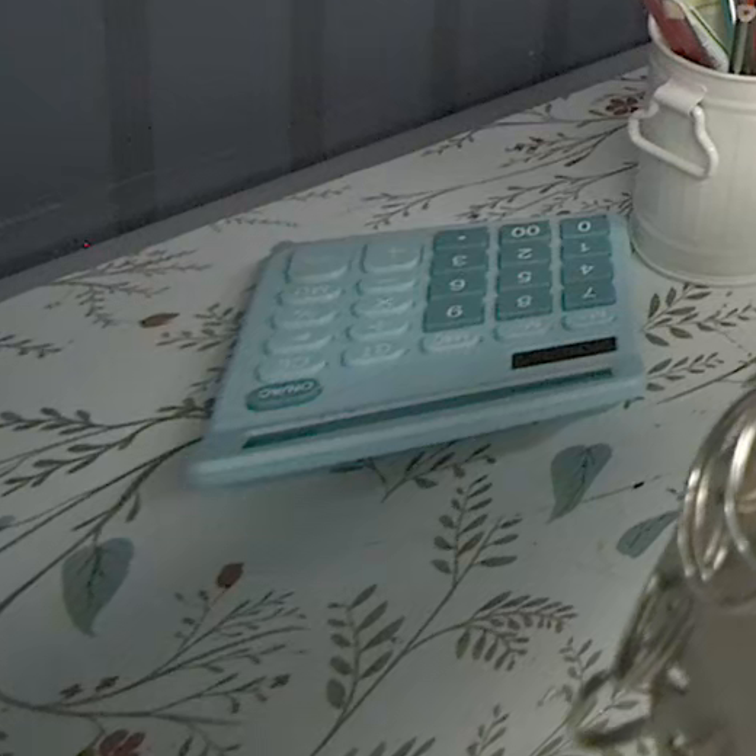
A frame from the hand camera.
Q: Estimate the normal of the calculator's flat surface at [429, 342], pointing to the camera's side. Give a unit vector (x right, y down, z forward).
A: [-0.07, -0.79, -0.61]
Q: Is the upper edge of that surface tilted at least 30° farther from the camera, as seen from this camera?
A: yes
